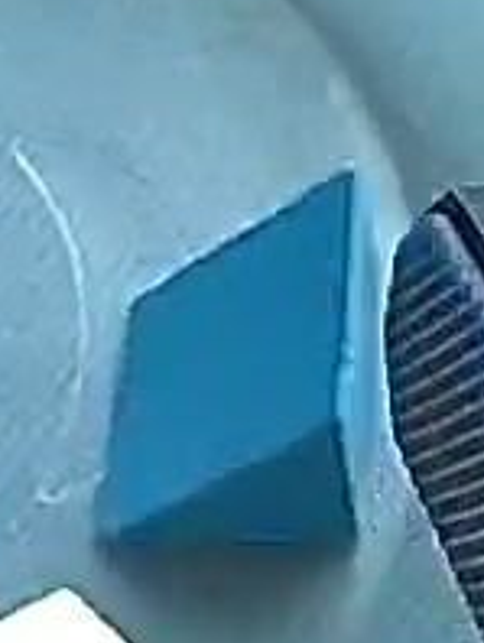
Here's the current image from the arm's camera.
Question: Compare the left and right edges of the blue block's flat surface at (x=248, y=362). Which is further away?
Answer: the left edge

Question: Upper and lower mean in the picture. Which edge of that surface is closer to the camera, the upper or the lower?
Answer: the lower edge

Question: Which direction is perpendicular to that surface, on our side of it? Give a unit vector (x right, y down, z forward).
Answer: (-0.76, -0.36, -0.54)

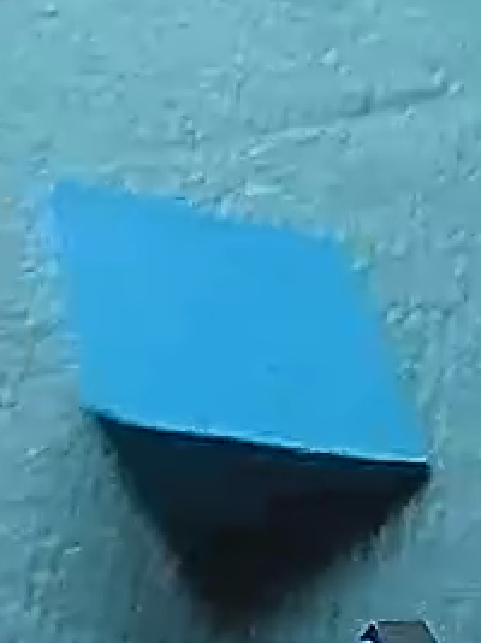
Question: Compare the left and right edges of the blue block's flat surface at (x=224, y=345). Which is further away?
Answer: the right edge

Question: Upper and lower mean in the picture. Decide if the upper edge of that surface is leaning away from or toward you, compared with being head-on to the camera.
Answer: away from me

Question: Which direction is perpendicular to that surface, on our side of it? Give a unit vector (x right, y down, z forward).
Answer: (0.50, -0.65, -0.57)

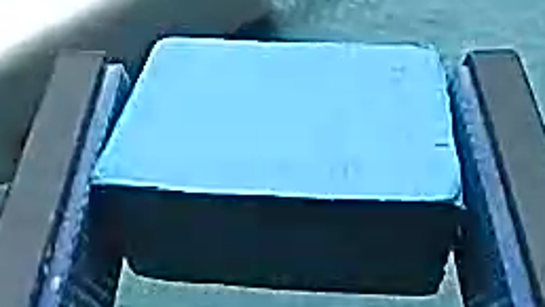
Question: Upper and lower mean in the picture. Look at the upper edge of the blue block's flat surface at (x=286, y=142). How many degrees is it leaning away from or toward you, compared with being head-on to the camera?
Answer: 59° away from me

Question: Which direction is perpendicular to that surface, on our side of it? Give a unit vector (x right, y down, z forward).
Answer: (0.02, -0.85, -0.53)

